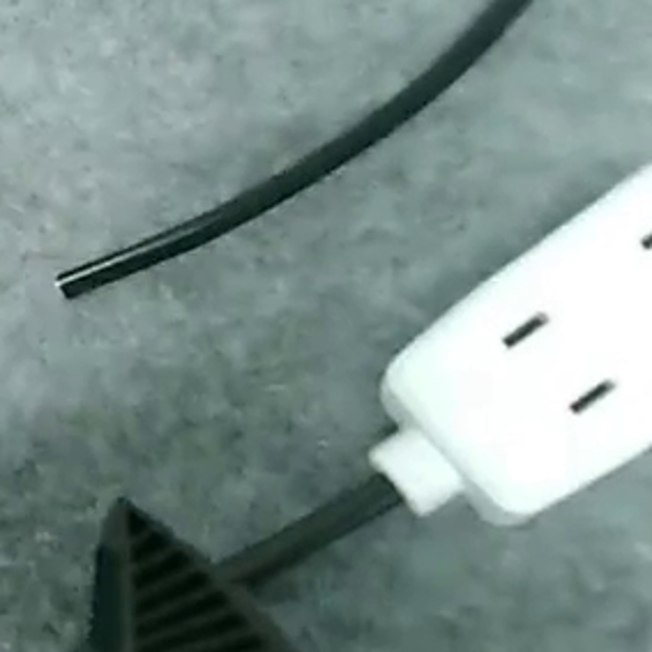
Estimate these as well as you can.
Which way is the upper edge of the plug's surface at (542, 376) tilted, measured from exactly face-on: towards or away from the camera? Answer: Away
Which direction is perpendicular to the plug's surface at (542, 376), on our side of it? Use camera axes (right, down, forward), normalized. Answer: [-0.04, -0.28, -0.96]
